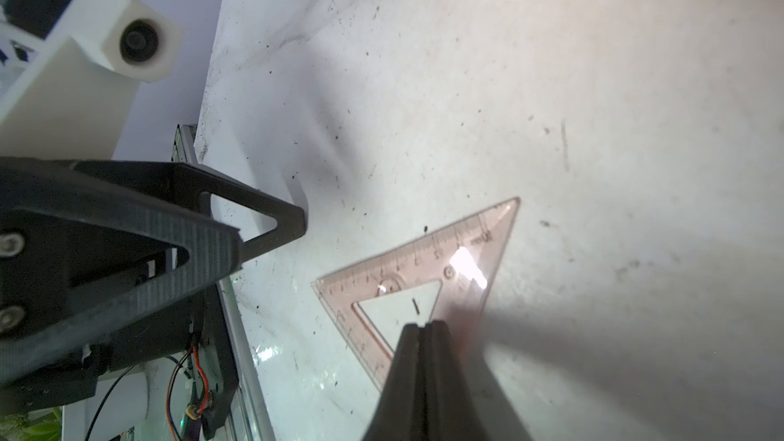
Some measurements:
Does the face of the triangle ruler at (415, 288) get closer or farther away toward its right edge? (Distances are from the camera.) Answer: closer
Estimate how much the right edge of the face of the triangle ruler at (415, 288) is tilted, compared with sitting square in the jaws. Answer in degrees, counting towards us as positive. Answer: 42
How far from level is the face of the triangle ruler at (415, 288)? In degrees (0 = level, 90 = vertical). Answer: 1°
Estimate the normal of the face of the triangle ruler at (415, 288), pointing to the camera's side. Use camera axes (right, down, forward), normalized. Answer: (-0.74, 0.06, -0.67)
